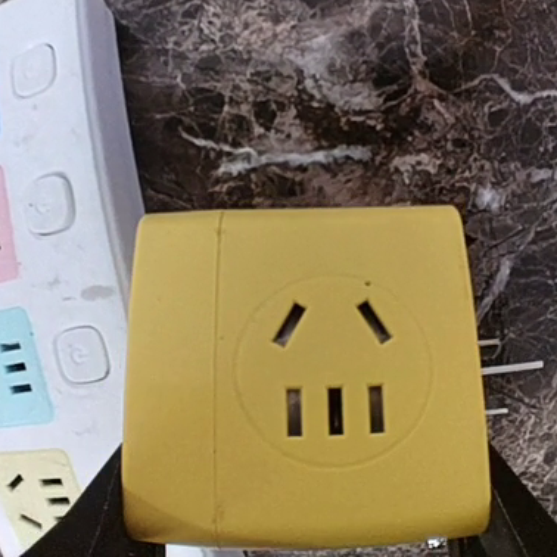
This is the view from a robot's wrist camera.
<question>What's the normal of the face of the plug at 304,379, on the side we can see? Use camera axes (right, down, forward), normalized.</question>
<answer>x=-0.07, y=-0.28, z=-0.96</answer>
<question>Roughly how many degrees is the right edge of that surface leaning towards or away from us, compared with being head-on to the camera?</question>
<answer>1° towards</answer>
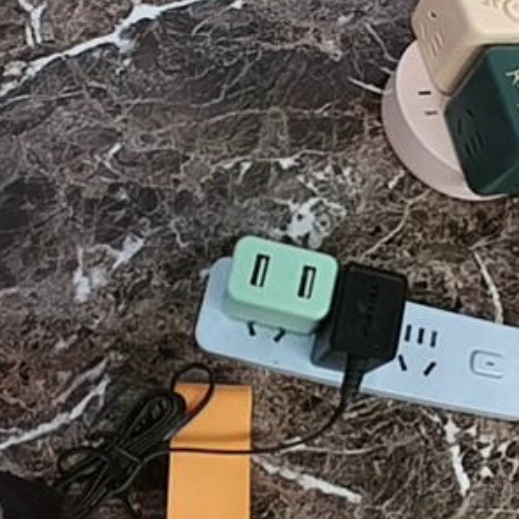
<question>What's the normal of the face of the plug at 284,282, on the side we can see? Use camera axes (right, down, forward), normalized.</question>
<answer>x=0.07, y=-0.26, z=-0.96</answer>
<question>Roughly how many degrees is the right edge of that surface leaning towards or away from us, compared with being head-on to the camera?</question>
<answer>6° away</answer>
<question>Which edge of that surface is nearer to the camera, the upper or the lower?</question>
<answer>lower</answer>
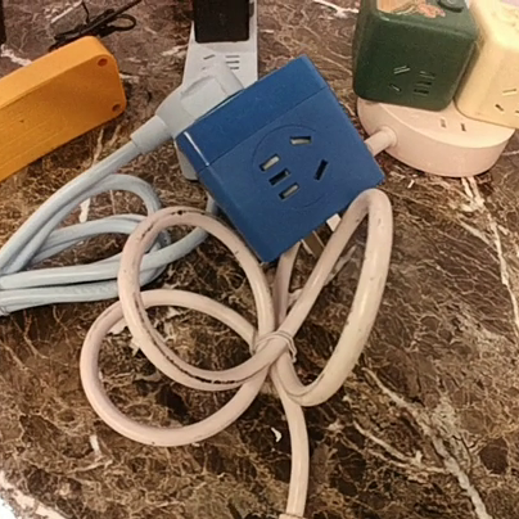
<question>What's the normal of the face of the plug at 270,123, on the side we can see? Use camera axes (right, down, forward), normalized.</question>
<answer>x=0.15, y=0.17, z=-0.97</answer>
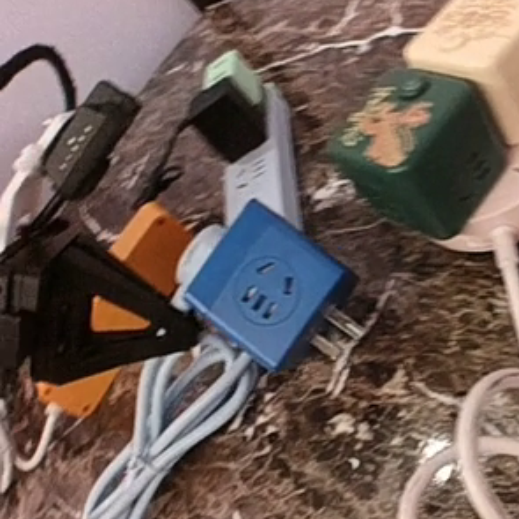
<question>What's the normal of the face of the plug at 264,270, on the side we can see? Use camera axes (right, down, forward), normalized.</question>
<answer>x=-0.26, y=-0.23, z=-0.94</answer>
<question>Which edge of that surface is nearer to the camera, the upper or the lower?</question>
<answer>lower</answer>
